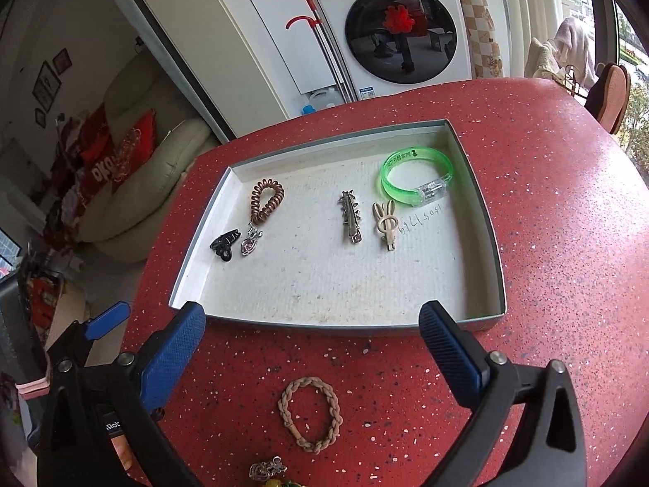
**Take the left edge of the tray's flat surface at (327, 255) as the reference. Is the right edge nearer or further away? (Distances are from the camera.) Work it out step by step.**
Normal (right, down, forward): x=-0.34, y=-0.52, z=-0.78
Result: Nearer.

